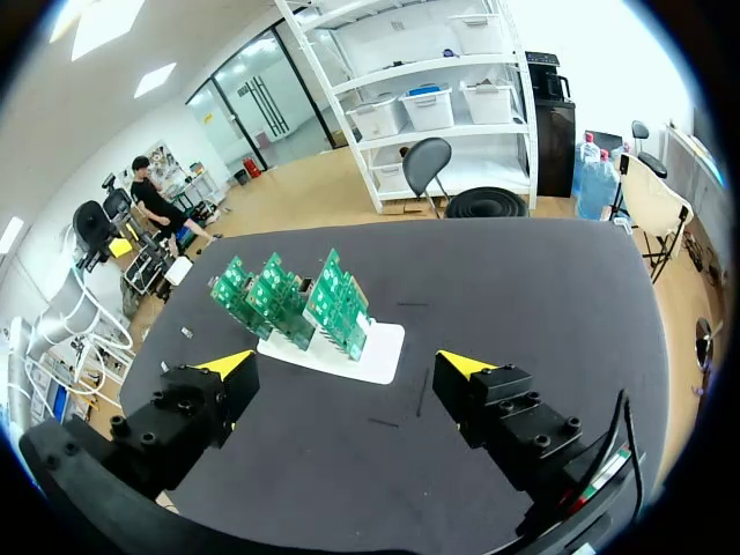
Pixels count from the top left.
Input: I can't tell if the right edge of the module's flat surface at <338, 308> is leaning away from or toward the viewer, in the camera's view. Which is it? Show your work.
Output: Normal (right, down, forward): x=0.91, y=0.01, z=-0.41
Result: Away.
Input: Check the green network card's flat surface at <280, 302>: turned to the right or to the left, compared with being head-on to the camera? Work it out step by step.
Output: Normal (right, down, forward): x=0.90, y=0.00, z=-0.43
Result: Right.
